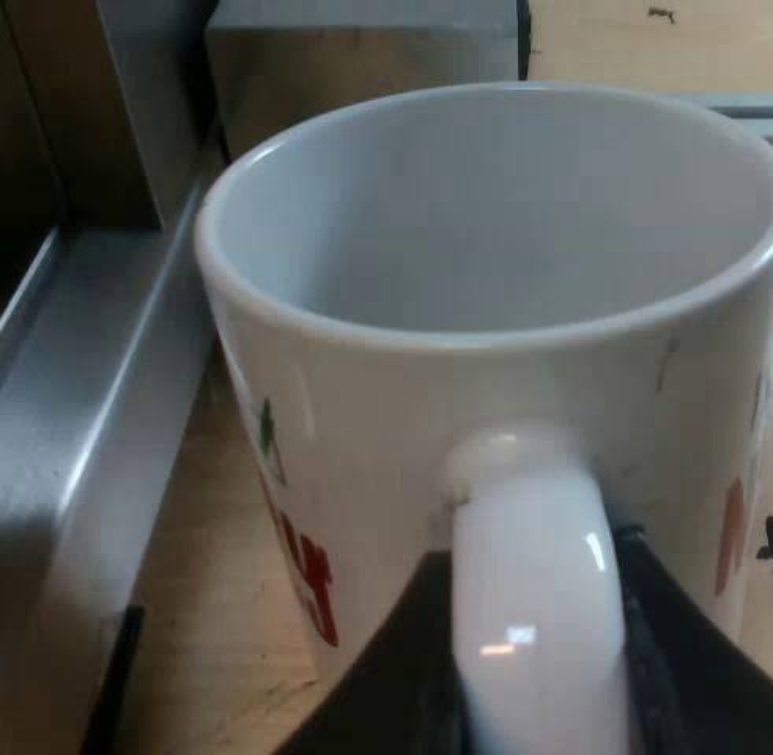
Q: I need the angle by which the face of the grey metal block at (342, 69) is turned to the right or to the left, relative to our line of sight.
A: left by 7 deg
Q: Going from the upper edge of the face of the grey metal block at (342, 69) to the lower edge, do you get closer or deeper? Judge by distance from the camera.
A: deeper
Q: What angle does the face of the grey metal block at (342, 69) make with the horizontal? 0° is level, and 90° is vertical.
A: 86 deg
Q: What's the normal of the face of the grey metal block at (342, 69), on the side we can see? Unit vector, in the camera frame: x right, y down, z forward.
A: x=-0.07, y=0.63, z=-0.78
